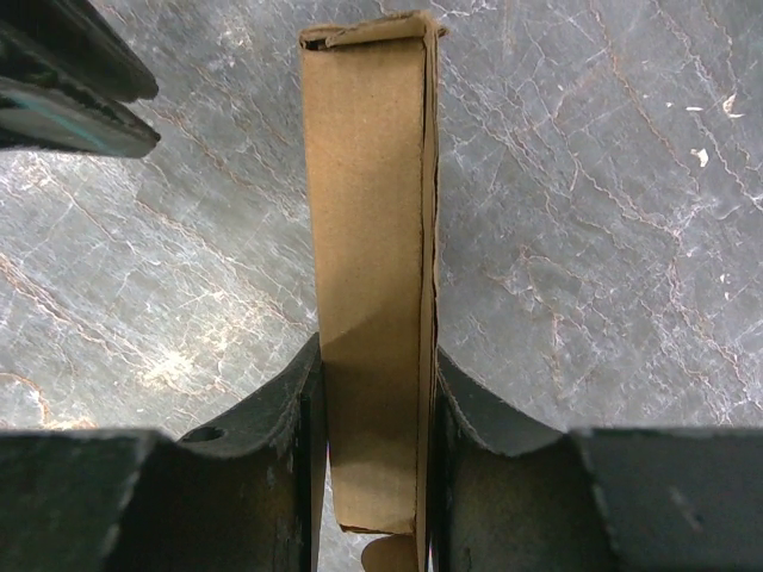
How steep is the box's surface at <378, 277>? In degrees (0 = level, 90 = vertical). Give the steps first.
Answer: Normal (right, down, forward): (-0.20, 0.37, -0.91)
Up: (0.14, 0.26, -0.96)
Result: 21 deg
